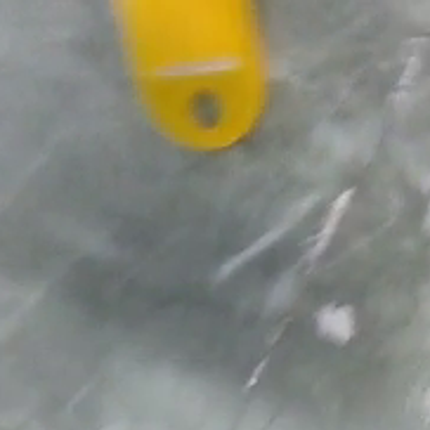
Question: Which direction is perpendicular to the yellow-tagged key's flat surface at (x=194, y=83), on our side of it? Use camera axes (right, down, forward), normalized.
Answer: [-0.46, 0.18, -0.87]

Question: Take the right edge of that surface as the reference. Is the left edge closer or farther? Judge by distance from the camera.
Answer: farther

